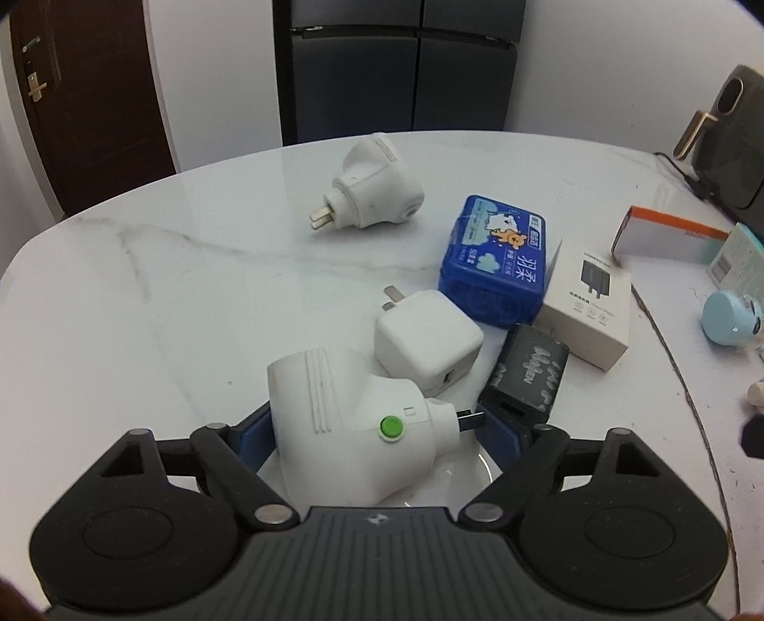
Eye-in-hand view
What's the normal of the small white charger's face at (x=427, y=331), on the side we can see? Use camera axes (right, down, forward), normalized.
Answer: [0.05, -0.65, -0.76]
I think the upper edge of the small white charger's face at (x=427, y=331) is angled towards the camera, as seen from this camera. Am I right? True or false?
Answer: False.
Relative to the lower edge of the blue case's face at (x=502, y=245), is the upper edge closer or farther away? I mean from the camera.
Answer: Farther away.
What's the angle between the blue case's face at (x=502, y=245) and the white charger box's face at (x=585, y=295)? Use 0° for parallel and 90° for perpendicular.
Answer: 2°.
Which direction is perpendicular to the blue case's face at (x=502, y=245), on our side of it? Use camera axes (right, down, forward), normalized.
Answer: [0.05, -0.66, -0.75]
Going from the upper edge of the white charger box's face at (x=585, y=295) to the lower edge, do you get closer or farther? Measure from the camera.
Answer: Closer.
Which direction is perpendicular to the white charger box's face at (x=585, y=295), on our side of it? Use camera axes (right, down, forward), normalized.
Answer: [0.05, -0.64, -0.77]
